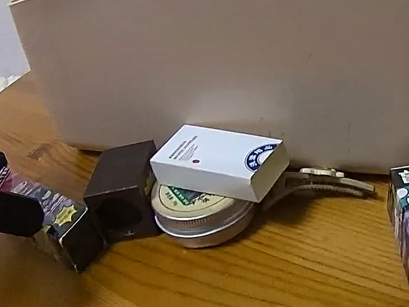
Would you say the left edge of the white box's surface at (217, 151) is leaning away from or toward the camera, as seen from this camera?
away
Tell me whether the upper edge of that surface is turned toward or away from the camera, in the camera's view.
away
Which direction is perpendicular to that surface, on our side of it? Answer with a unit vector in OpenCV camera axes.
(-0.25, -0.78, -0.57)
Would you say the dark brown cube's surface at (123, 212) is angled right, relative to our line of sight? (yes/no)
no
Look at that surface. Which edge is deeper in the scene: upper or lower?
lower
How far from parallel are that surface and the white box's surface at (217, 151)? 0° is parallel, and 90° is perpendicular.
82°
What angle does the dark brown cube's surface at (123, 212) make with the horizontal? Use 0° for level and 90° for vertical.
84°
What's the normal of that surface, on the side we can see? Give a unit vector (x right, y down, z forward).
(-0.15, 0.49, -0.86)
